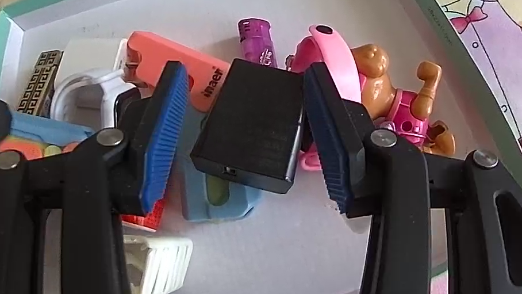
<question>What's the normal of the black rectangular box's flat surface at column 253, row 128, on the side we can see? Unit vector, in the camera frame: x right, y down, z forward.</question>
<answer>(0.01, -0.30, -0.95)</answer>
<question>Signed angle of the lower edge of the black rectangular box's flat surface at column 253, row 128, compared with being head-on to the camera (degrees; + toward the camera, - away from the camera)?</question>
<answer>21</answer>
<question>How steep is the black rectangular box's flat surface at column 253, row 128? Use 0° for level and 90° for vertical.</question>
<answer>9°.</answer>
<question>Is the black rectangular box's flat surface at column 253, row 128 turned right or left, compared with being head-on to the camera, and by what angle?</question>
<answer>0°.</answer>
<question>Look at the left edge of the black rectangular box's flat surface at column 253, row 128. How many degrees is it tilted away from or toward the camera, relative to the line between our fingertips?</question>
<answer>Away from the camera by 2°.</answer>
